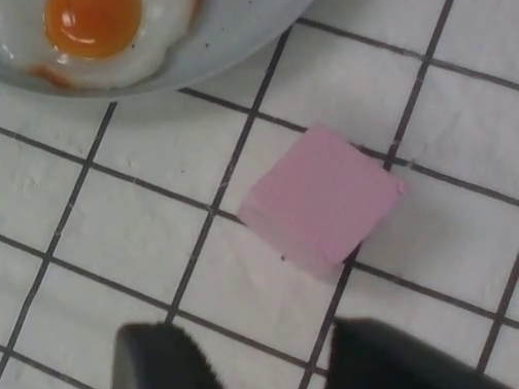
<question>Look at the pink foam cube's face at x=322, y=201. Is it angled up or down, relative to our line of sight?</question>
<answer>up</answer>
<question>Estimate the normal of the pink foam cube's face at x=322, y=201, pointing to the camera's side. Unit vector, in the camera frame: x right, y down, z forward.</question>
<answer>[0.11, -0.21, -0.97]</answer>
